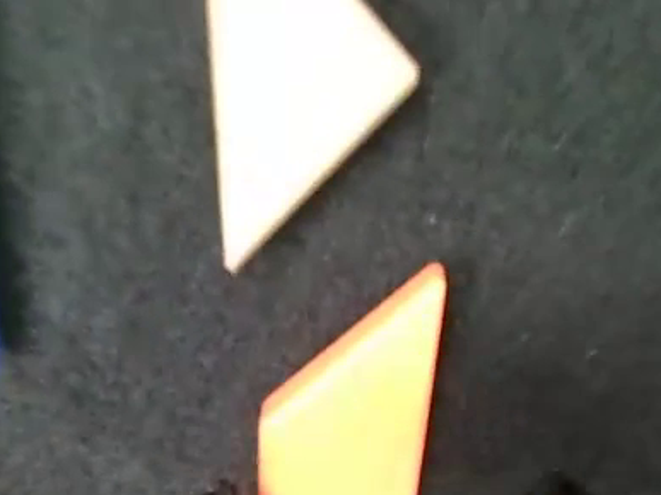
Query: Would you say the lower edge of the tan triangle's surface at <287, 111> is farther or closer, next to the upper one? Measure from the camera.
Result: farther
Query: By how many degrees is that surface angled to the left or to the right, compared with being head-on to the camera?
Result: 4° to the left
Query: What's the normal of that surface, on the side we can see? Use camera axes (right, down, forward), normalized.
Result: [-0.01, 0.30, -0.95]
